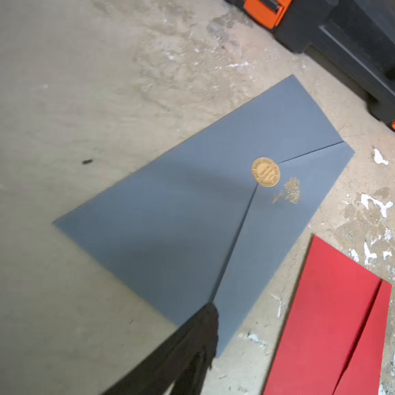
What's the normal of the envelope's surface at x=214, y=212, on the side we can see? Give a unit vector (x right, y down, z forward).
x=0.17, y=-0.28, z=-0.95
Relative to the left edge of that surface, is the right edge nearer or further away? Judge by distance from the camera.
further away
